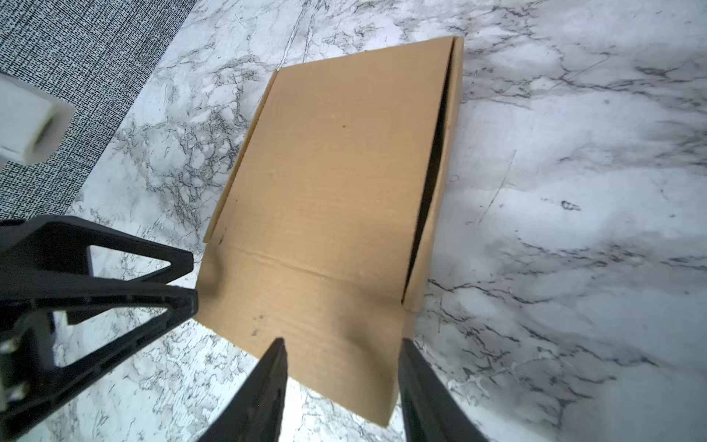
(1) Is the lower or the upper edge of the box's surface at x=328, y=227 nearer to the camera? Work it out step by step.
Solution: Normal (right, down, forward): [-0.37, -0.31, -0.88]
Result: lower
